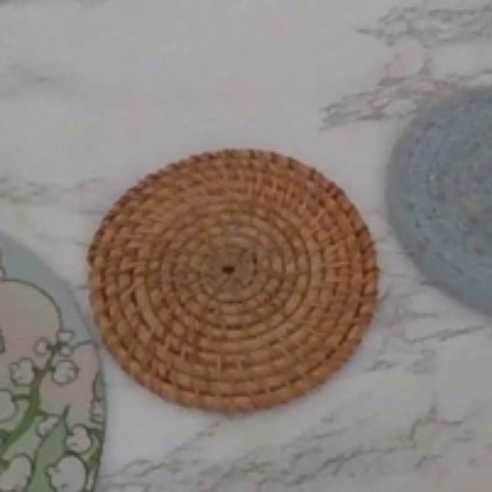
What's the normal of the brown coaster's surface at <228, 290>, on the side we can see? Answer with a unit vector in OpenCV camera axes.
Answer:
x=-0.01, y=-0.48, z=-0.88
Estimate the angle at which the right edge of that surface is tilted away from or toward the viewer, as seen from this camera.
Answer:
2 deg toward
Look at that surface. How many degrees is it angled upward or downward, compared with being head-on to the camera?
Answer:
26 deg up
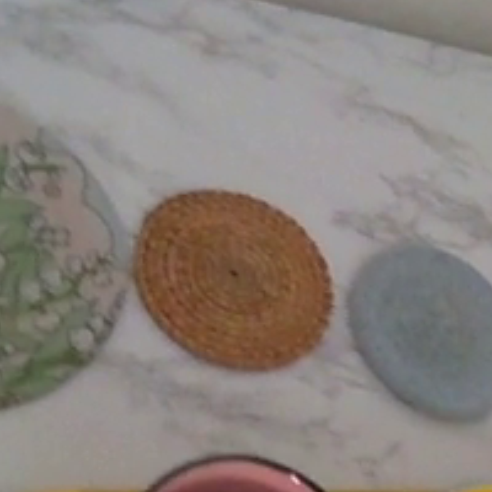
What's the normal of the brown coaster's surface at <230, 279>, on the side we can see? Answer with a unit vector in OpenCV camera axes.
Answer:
x=0.34, y=-0.56, z=-0.76
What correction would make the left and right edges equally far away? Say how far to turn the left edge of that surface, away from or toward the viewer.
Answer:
turn it 23 deg away from the viewer
